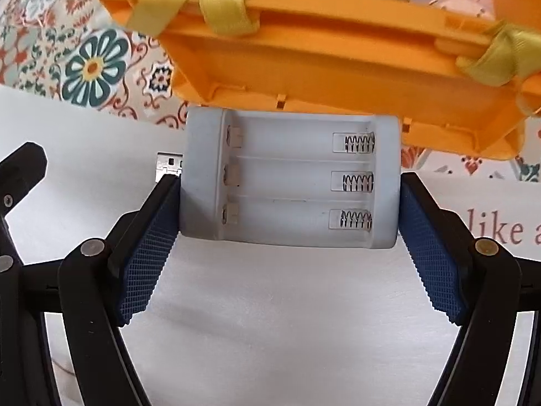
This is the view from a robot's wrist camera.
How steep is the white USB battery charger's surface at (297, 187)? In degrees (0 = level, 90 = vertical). 10°
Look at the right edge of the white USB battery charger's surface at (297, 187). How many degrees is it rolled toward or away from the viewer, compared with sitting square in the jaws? toward by 4°
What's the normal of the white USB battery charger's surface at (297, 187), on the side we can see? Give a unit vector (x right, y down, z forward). [-0.11, 0.04, -0.99]
